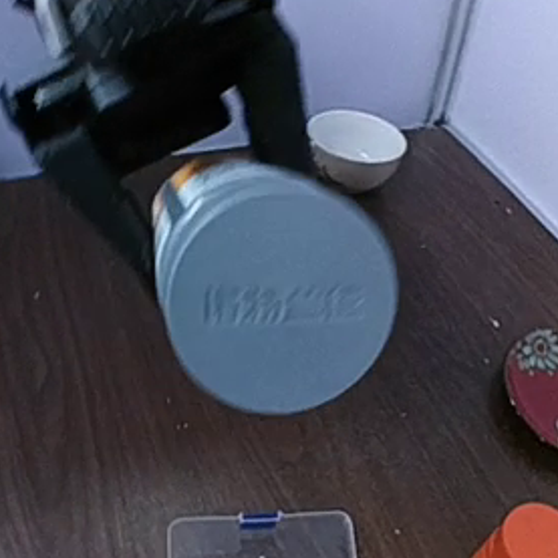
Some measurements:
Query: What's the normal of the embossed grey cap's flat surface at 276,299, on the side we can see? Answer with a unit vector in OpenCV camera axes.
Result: [0.23, 0.32, -0.92]
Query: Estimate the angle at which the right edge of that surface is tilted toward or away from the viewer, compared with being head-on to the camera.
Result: Away by 14 deg.
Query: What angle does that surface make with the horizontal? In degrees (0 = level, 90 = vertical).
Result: 66 deg.
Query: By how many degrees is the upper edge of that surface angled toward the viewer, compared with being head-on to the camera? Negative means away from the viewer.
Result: 21
